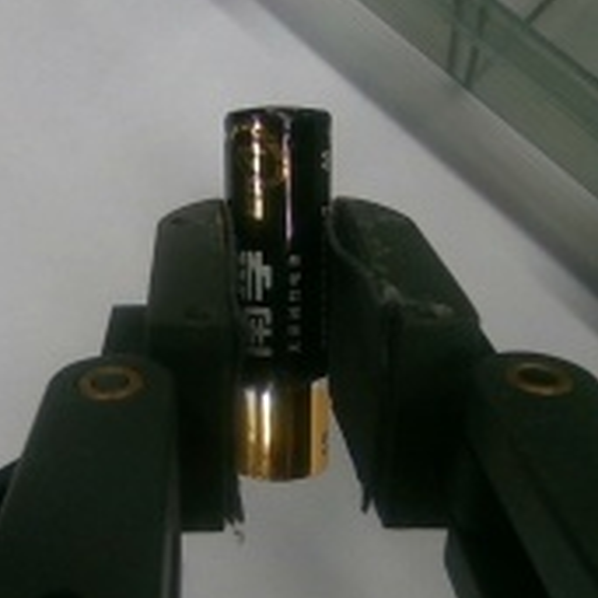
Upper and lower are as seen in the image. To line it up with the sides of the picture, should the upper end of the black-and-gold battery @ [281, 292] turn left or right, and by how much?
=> Turn it right by 3 degrees.
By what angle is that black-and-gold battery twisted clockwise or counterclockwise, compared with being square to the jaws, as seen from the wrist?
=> Counterclockwise by 3 degrees.
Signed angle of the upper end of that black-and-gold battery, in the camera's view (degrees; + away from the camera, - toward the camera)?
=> -7
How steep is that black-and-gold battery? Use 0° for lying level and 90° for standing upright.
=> 12 degrees.
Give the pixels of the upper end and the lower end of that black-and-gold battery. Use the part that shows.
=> [272, 108] and [289, 477]
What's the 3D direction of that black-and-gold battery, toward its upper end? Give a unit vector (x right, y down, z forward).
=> (-0.04, -0.99, -0.13)
